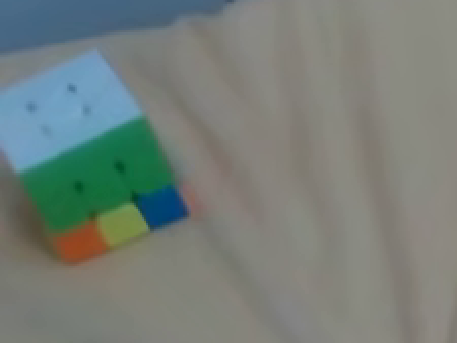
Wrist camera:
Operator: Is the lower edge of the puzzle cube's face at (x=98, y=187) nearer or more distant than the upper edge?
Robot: more distant
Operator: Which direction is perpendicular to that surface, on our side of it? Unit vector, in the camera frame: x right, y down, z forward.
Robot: [0.29, 0.49, -0.82]
